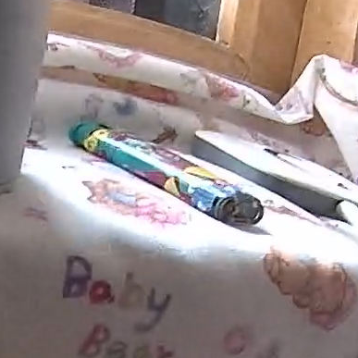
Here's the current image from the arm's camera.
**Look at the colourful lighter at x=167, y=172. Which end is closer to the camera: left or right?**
Right.

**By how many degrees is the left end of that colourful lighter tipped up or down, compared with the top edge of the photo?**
Up by 26°.

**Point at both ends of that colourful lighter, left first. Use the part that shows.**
x=70, y=129 and x=259, y=223

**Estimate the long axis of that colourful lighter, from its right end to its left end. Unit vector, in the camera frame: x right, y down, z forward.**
x=-0.70, y=-0.34, z=0.63

